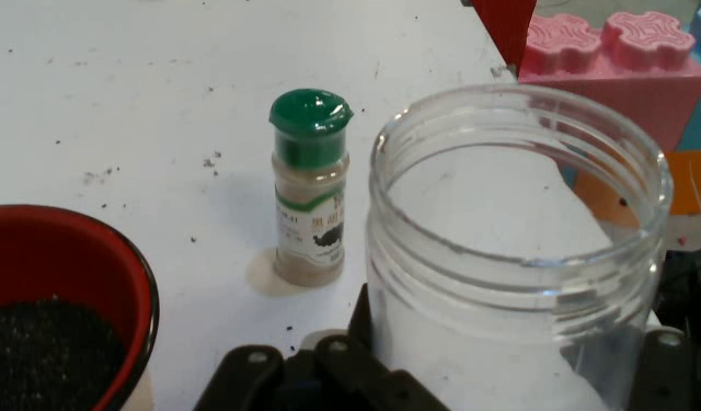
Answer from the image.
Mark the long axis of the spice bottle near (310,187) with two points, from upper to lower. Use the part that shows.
(310,89) and (310,285)
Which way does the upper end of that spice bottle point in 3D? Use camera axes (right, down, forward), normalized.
(0.04, -0.76, -0.64)
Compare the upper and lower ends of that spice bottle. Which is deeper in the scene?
The lower end.
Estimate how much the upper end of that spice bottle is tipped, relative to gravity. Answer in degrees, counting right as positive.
2
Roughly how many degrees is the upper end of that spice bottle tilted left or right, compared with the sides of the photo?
0 deg.
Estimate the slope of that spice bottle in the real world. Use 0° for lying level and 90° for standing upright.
88 deg.
